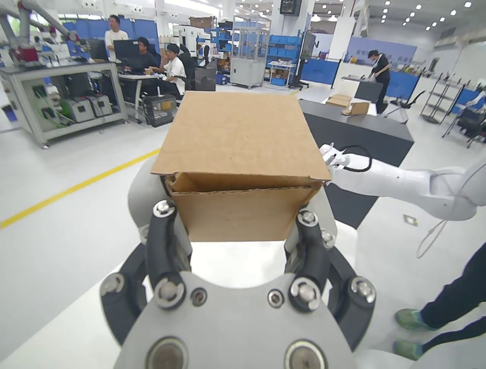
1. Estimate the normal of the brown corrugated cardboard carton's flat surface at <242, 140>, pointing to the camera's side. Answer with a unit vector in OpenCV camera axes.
x=0.09, y=-0.59, z=-0.80
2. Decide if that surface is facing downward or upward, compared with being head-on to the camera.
upward
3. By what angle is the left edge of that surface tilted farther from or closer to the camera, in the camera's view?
closer to the camera by 7°
